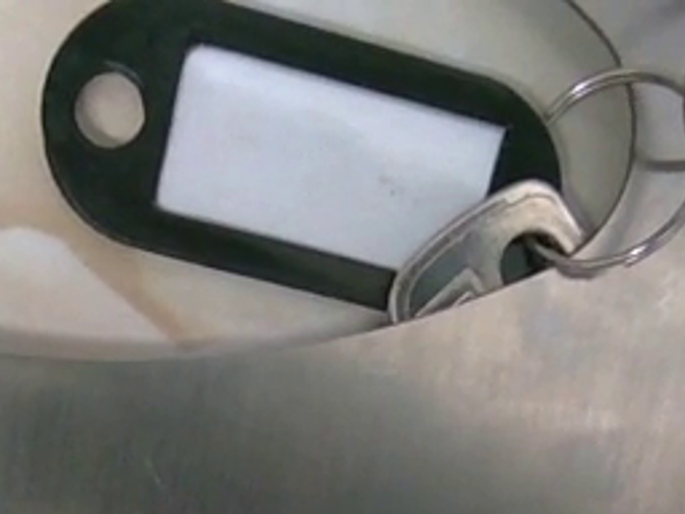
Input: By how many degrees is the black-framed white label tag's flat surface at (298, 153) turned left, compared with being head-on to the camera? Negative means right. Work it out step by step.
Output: Normal (right, down, forward): [0.17, -0.14, -0.98]
Result: -8
